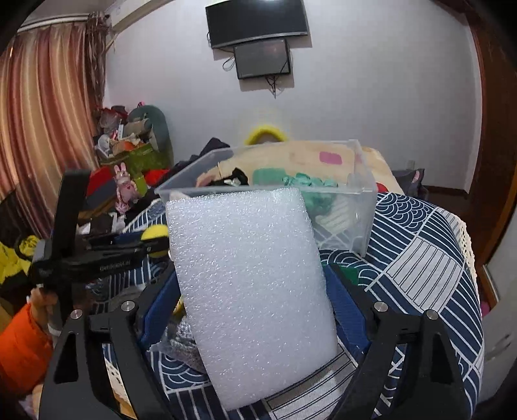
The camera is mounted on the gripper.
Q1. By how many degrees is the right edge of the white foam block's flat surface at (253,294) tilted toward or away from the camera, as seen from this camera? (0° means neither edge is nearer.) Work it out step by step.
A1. Normal (right, down, forward): (0.25, -0.39, -0.89)
Result: 13 degrees away.

